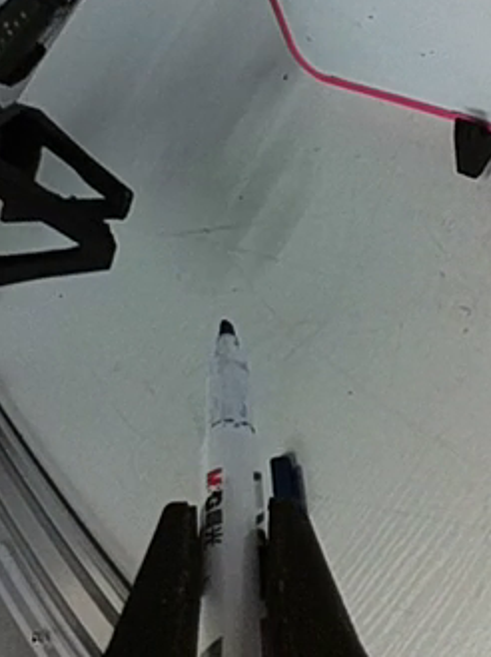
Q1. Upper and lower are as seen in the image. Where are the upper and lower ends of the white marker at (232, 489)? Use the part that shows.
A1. (233, 322) and (231, 656)

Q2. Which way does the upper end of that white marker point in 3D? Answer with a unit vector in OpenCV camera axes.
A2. x=-0.01, y=-0.51, z=0.86

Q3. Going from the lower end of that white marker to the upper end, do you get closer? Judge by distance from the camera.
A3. nope

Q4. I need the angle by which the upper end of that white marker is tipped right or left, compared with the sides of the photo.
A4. 0 deg

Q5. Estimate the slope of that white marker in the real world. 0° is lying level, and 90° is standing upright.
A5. 32 deg

